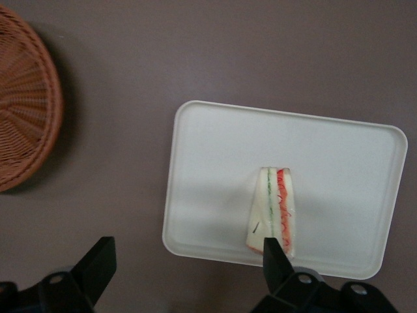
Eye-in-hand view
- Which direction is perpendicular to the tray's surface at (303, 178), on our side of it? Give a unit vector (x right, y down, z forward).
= [-0.04, 0.09, -0.99]
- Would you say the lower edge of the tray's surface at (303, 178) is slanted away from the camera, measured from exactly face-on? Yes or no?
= yes
